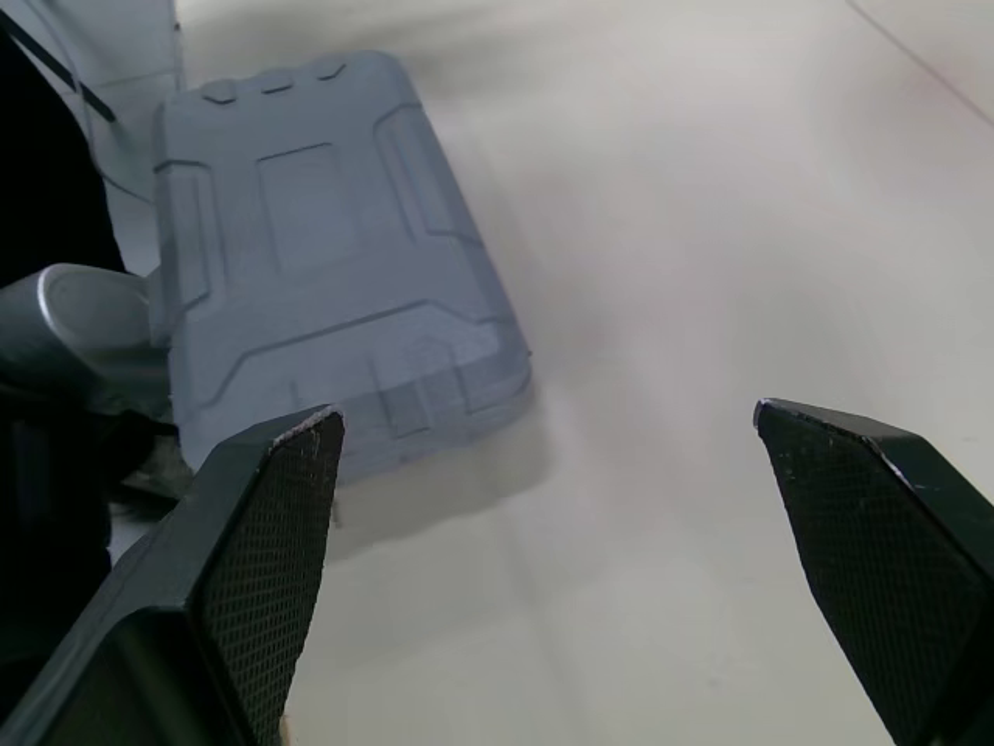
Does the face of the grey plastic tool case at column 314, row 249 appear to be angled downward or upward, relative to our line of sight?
up

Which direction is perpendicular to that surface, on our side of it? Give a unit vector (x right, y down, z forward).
x=-0.05, y=-0.50, z=-0.87

